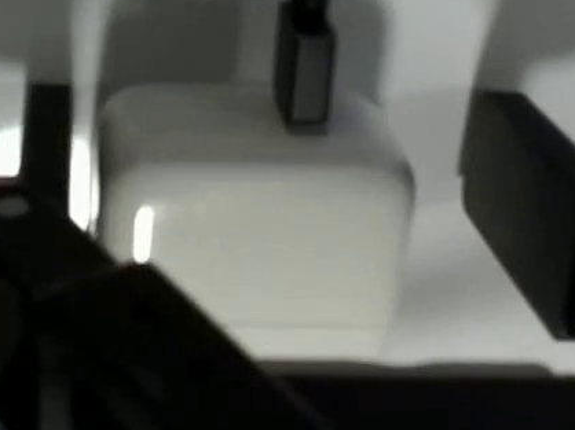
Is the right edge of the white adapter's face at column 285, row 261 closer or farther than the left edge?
farther

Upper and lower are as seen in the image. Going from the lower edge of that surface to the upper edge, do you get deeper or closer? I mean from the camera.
closer

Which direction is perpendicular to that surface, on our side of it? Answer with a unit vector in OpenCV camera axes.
x=0.15, y=0.52, z=-0.84

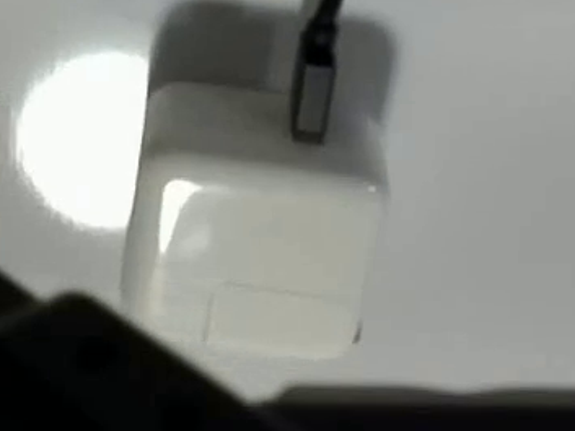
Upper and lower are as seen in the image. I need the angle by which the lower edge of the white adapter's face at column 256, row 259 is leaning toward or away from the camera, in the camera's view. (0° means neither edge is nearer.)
37° away

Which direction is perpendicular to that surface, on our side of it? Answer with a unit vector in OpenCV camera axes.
x=-0.01, y=0.57, z=-0.82

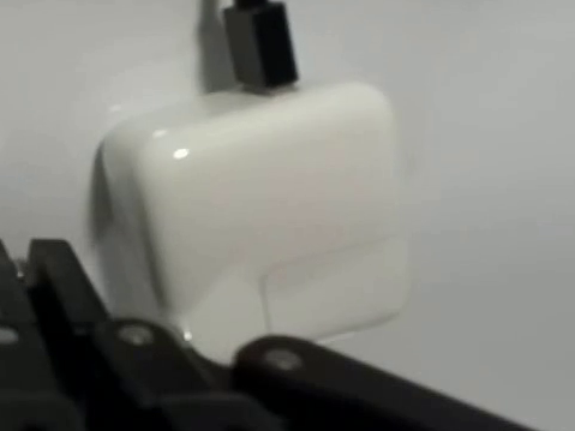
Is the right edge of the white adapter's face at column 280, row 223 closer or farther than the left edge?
farther

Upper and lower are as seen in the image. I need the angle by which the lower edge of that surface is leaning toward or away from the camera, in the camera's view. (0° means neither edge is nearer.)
13° away

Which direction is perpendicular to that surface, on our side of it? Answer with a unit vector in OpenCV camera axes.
x=0.45, y=0.19, z=-0.87

